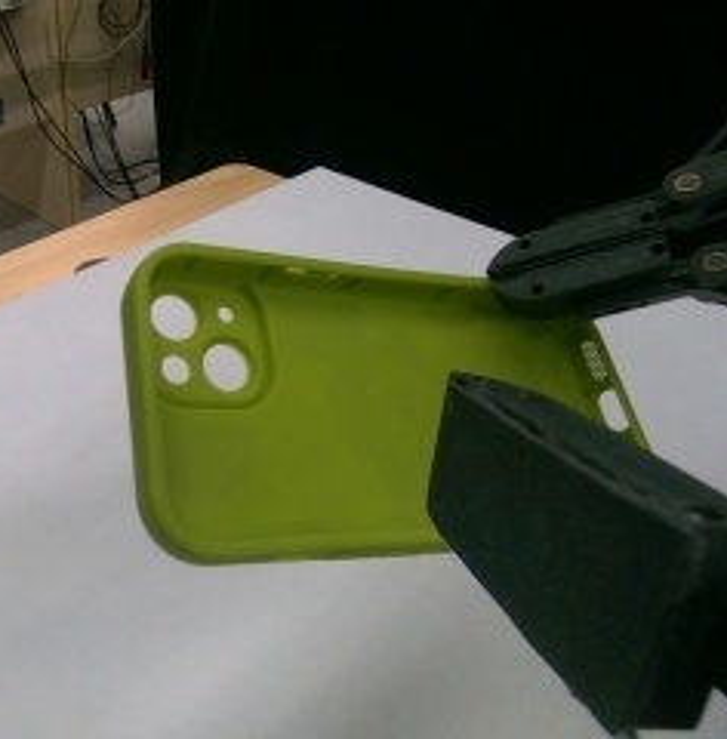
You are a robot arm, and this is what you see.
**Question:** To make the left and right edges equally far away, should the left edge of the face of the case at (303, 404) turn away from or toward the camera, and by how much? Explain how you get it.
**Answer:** Normal (right, down, forward): (0.64, -0.34, -0.69)
Result: turn it away from the camera by 37°

